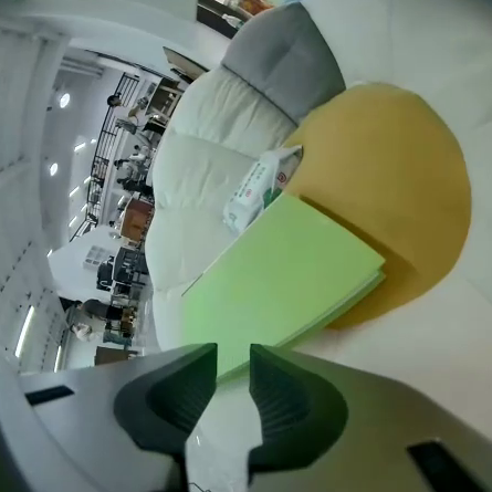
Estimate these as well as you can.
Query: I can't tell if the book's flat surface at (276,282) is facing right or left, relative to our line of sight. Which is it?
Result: Left.
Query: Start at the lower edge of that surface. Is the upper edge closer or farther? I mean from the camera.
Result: Farther.
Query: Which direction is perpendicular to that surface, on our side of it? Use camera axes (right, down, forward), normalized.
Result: [-0.67, -0.47, -0.58]
